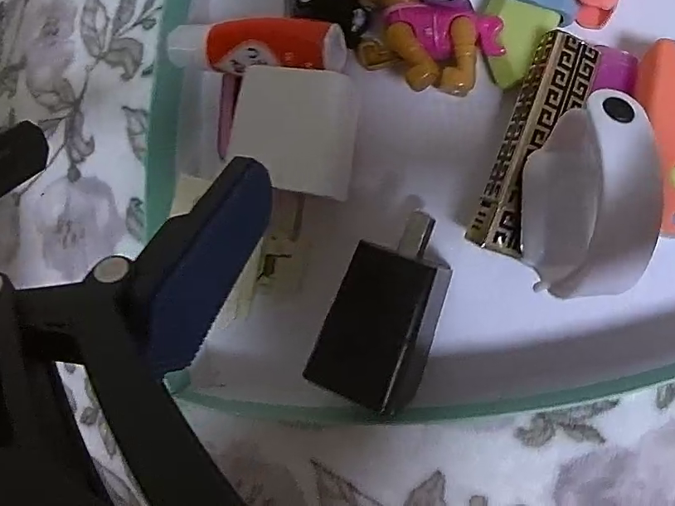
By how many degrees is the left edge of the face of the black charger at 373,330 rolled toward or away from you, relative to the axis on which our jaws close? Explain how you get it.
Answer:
Normal (right, down, forward): [-0.32, -0.12, -0.94]
Line between the fingertips: [0.96, 0.06, -0.26]
Result: Away from me by 4°
